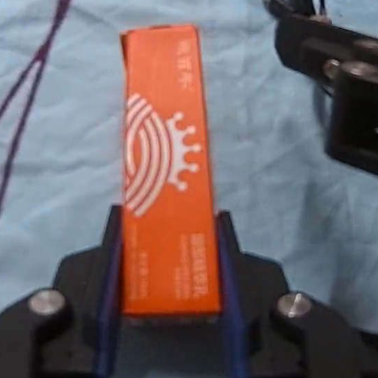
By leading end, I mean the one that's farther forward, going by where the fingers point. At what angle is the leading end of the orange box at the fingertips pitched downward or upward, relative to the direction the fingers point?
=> Upward by 45°.
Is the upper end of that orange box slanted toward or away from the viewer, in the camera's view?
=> Away from the viewer.
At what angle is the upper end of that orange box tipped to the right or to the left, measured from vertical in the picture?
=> To the left by 1°.
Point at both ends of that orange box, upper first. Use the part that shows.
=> [166, 26] and [170, 317]
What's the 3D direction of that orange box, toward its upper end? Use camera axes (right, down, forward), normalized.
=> [-0.03, -0.94, 0.35]
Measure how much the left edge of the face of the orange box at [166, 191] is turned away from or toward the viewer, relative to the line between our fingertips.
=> Away from the viewer by 5°.
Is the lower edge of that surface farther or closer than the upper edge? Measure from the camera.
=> Closer.
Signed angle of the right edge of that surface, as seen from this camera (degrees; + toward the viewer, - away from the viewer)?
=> 5
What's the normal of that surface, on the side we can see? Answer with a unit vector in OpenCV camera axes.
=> [-0.03, -0.35, -0.94]
